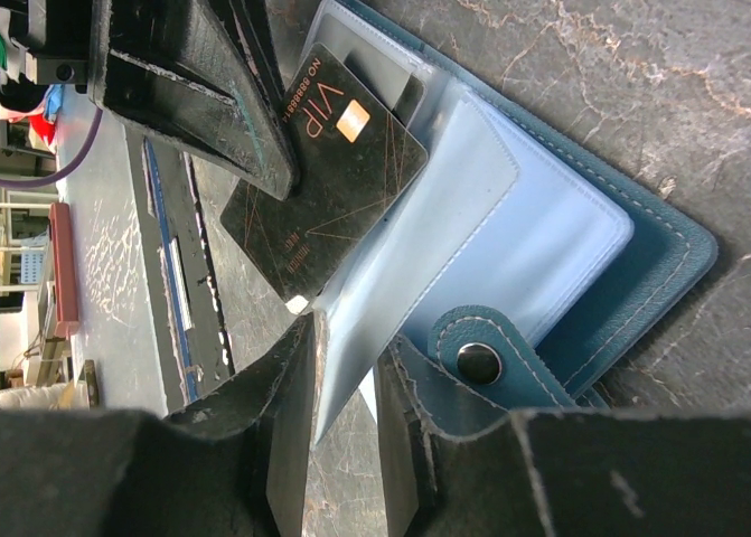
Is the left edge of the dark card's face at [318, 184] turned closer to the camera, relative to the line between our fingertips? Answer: no
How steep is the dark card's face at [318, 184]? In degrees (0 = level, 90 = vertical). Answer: 18 degrees
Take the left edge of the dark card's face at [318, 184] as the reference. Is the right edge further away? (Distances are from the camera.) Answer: no
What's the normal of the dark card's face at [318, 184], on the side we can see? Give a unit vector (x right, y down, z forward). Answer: [-0.55, 0.23, -0.81]
